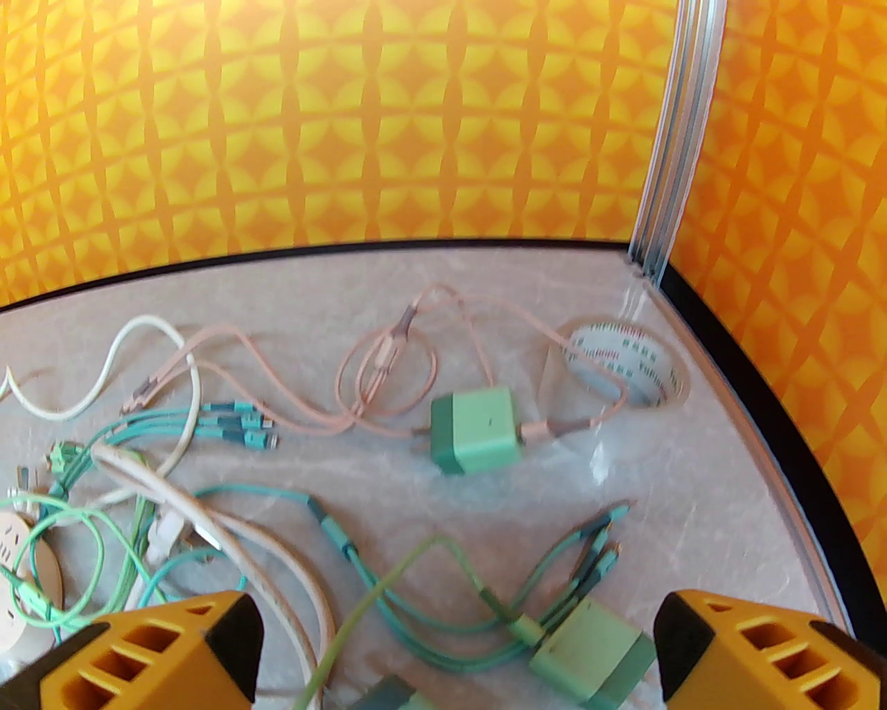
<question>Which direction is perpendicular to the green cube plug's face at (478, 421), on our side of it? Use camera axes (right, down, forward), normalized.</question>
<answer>x=-0.24, y=-0.64, z=-0.73</answer>
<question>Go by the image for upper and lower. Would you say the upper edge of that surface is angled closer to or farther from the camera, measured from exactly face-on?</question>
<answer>farther</answer>
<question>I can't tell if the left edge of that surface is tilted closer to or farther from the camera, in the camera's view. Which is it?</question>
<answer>farther</answer>
